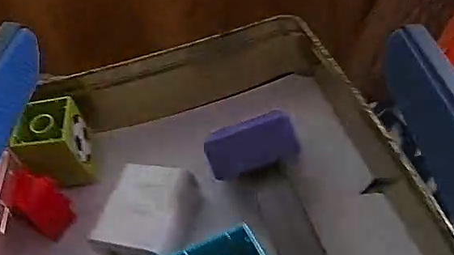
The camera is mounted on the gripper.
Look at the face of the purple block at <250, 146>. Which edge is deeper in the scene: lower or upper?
Lower.

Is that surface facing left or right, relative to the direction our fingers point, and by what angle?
8 degrees left.

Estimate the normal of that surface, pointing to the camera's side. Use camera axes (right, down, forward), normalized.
[-0.08, 0.19, -0.98]

